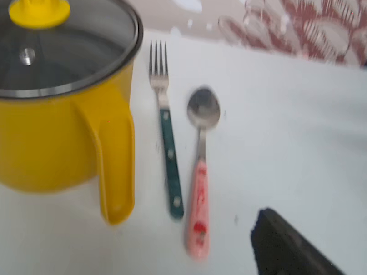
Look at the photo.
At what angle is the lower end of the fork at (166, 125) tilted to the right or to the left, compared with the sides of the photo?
Right by 7 deg
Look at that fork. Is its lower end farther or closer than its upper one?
Closer
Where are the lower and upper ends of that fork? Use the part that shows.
(178, 219) and (155, 41)
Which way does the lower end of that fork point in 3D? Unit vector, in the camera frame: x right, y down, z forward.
x=0.12, y=0.73, z=-0.67
